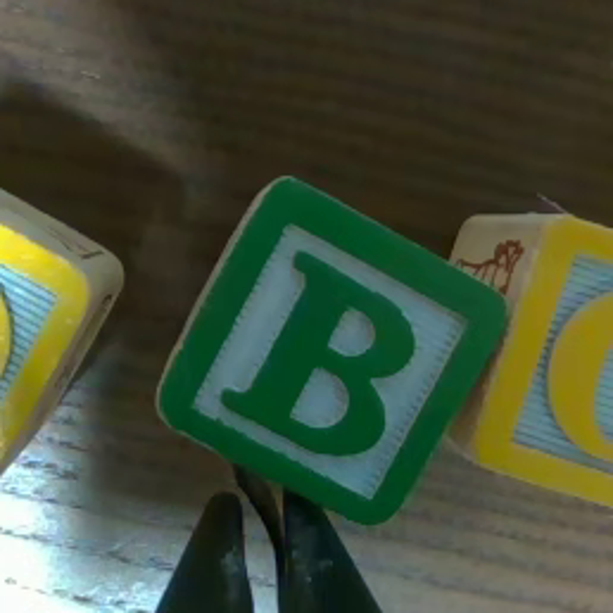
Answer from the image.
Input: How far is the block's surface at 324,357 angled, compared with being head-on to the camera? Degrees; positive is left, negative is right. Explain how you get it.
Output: Normal (right, down, forward): (0.21, 0.03, -0.98)
Result: -13
